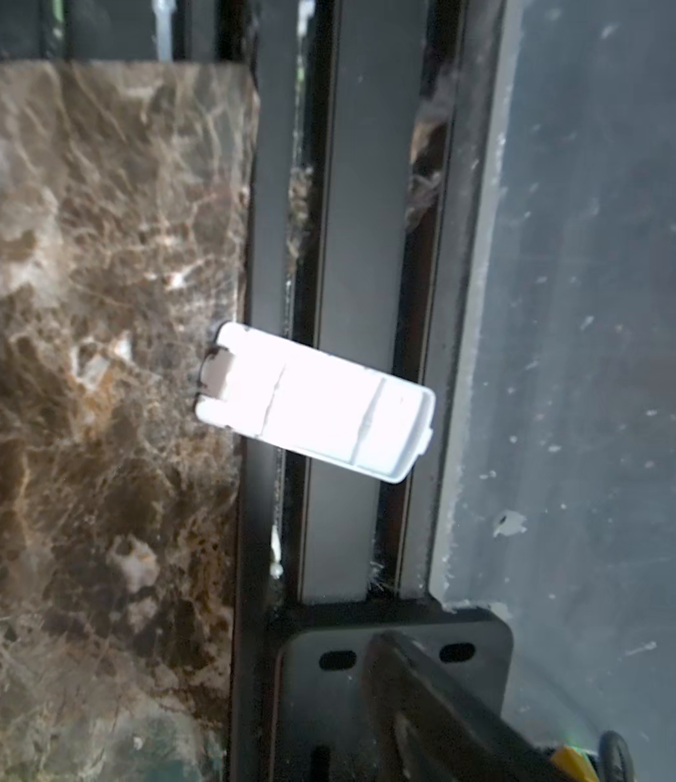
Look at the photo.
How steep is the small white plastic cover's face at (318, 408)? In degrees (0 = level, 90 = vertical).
1 deg.
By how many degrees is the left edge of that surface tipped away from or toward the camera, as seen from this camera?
Toward by 25 deg.
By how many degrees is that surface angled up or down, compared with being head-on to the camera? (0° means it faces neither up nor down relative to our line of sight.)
Down by 12 deg.
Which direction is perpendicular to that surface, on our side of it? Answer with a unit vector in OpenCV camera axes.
(0.45, 0.16, -0.88)
